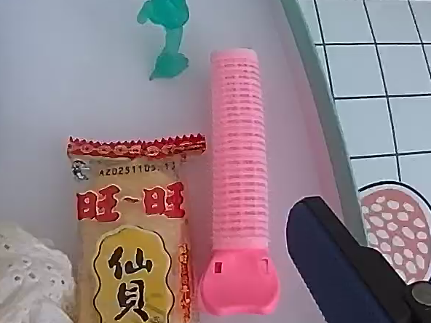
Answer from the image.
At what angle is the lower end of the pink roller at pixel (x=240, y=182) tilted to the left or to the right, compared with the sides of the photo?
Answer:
right by 2°
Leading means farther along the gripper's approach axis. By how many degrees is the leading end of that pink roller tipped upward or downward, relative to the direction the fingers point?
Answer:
up by 45°
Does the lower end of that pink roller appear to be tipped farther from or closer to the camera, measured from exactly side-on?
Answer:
closer
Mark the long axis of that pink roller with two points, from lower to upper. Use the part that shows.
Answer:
(x=240, y=314) and (x=231, y=49)
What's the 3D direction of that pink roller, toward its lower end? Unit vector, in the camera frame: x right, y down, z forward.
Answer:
[0.03, 0.95, -0.32]
